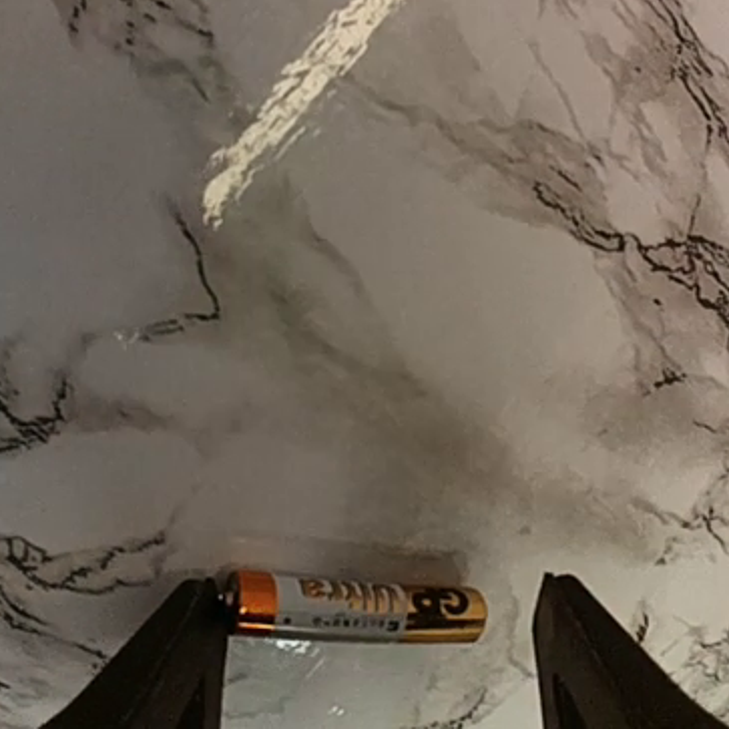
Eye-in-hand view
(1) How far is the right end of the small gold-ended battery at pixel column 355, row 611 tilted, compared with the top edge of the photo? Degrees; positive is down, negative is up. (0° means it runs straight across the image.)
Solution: 4
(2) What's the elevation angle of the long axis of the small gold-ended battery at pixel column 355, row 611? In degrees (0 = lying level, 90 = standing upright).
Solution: 4 degrees
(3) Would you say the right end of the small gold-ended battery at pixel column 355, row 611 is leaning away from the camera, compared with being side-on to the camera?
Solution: yes
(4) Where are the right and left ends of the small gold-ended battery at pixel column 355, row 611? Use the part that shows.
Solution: column 487, row 617 and column 225, row 598
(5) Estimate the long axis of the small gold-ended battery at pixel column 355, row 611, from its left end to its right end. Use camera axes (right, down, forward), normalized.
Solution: [0.93, 0.19, 0.31]
